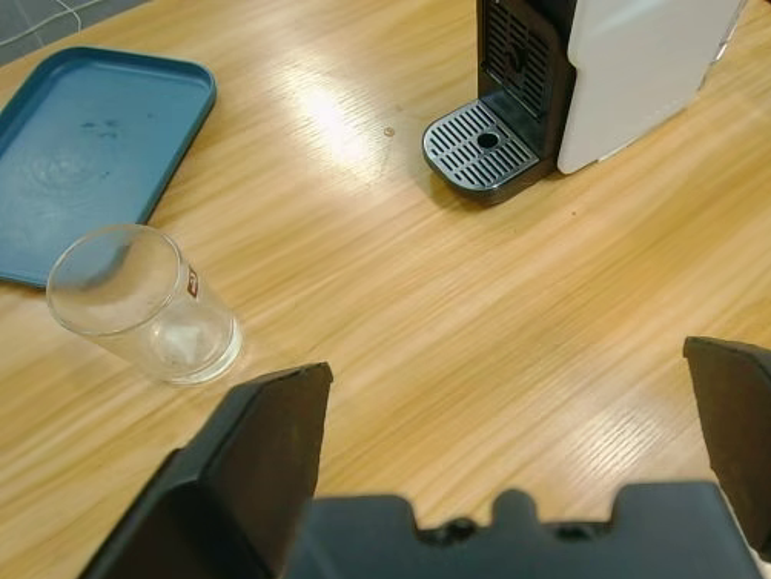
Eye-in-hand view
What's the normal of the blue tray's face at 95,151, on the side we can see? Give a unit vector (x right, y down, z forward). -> [-0.12, -0.52, -0.85]
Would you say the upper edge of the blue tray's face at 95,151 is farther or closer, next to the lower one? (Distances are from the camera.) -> Farther.
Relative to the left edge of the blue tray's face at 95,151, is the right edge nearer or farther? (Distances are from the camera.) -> Nearer.
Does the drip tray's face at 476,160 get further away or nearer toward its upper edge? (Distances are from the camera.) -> Further away.
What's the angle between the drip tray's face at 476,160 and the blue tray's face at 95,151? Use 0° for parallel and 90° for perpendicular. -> 1 degree.
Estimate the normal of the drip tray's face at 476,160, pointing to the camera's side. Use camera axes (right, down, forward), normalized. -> [-0.13, -0.51, -0.85]
